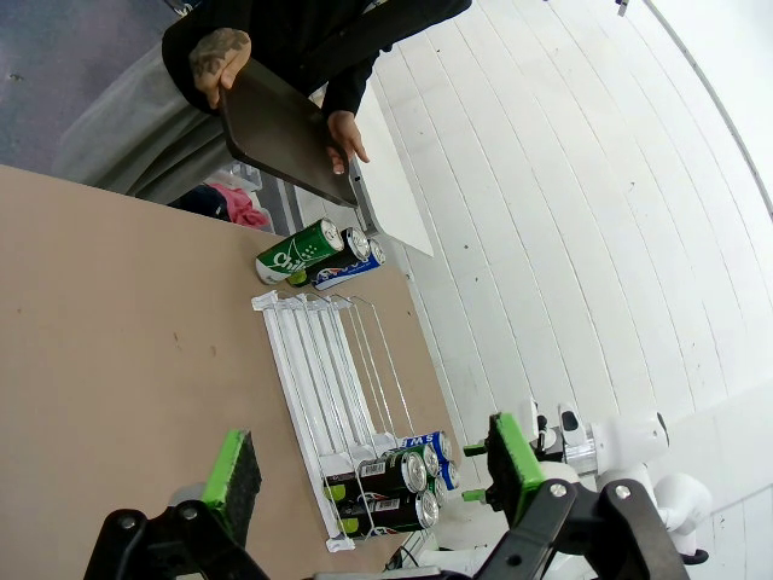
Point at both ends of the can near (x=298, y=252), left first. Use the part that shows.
(x=258, y=273) and (x=338, y=232)
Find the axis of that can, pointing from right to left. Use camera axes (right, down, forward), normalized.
x=-0.86, y=0.37, z=0.34
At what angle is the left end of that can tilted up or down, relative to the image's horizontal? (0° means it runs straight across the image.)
down by 27°
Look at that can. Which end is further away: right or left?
left
